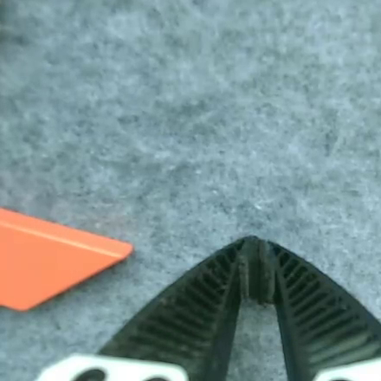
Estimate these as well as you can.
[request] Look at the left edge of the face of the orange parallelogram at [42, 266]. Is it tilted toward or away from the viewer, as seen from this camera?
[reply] away from the viewer
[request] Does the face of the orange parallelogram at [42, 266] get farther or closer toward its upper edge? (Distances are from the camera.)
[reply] closer
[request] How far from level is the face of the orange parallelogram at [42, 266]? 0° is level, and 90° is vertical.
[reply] 1°
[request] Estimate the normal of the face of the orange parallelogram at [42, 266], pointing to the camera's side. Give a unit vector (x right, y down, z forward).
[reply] [-0.21, 0.22, -0.95]
